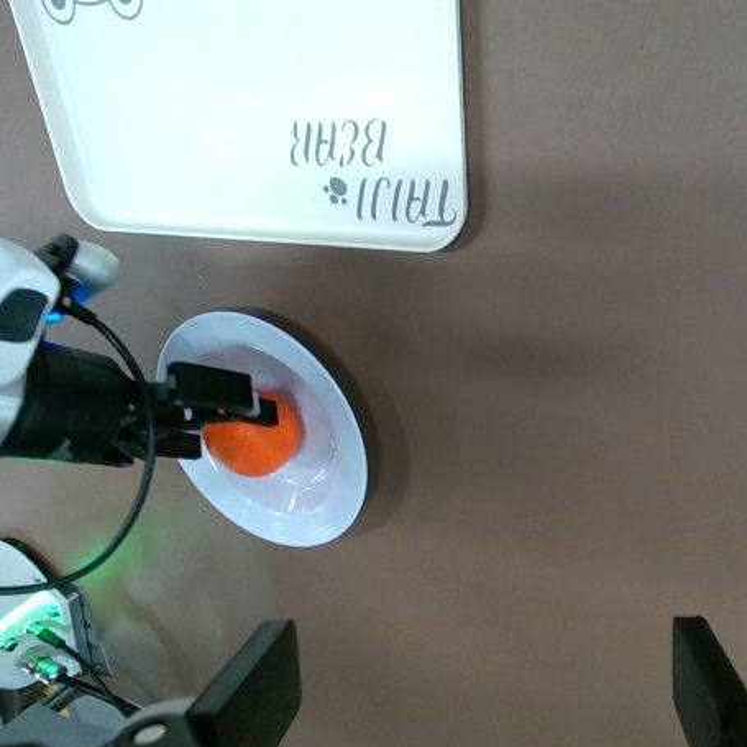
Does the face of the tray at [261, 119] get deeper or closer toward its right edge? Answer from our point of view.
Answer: Closer.
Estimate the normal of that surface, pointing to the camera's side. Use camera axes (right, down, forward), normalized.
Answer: x=-0.56, y=0.34, z=-0.76
